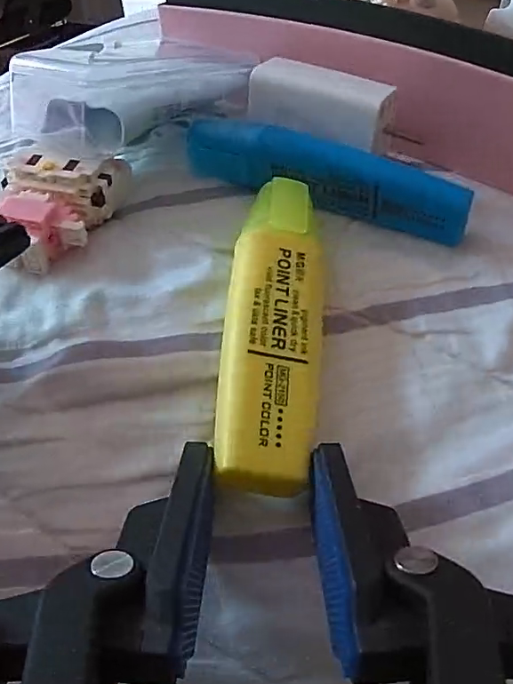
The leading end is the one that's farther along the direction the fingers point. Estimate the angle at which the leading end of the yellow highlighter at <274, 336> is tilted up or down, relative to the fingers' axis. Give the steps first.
Ends: upper <288, 177>; lower <259, 495>
Axis, lower to upper (right, down, forward): x=0.09, y=-0.83, z=0.55
Fingers: x=0.00, y=-0.28, z=0.96
Result: 40° up.

